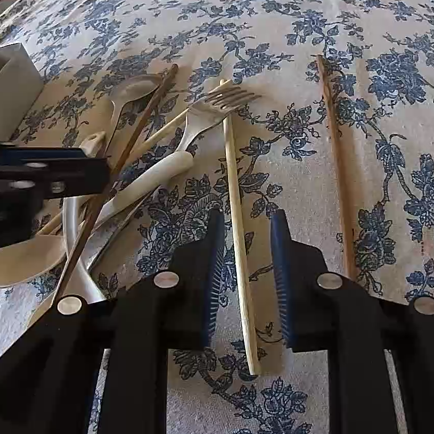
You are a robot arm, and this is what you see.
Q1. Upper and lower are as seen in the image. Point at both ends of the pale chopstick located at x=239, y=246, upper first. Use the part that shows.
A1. x=227, y=114 and x=253, y=376

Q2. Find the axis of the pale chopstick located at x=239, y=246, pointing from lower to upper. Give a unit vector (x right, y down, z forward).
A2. (-0.05, -0.89, 0.45)

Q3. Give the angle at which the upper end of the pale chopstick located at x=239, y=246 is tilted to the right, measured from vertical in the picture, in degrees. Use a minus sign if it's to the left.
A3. -6

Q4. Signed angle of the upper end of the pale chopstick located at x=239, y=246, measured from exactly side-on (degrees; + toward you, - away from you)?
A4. -25

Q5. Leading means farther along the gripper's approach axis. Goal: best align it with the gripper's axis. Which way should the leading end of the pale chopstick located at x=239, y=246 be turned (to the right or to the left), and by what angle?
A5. Turn it right by 7 degrees

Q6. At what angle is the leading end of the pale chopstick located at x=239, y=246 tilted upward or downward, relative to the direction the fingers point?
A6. Up by 35 degrees

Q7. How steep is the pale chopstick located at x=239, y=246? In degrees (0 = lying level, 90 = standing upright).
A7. 1 degree

